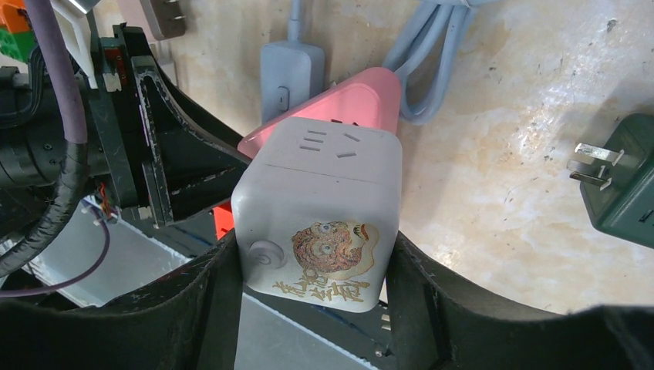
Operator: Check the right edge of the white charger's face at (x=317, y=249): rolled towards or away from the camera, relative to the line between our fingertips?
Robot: towards
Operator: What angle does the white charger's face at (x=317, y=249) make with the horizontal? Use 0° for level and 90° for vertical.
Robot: 15 deg
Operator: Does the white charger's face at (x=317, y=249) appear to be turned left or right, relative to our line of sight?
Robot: left
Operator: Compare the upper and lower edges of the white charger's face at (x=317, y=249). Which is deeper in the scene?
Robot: lower
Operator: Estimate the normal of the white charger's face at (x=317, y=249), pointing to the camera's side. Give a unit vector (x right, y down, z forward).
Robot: [-0.14, 0.53, -0.84]
